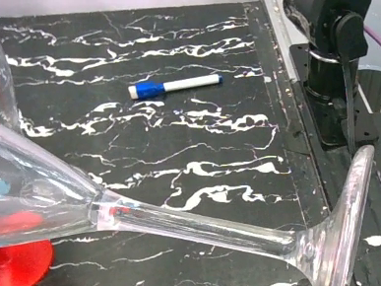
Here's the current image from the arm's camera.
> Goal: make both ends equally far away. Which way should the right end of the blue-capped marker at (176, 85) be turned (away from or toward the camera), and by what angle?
Turn it 6° toward the camera.
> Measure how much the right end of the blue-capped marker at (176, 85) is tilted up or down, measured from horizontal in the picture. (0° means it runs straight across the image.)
9° up.
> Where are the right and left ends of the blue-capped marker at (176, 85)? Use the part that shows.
(221, 78) and (129, 93)
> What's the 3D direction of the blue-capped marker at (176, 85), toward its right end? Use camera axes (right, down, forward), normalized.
(0.97, -0.23, 0.09)
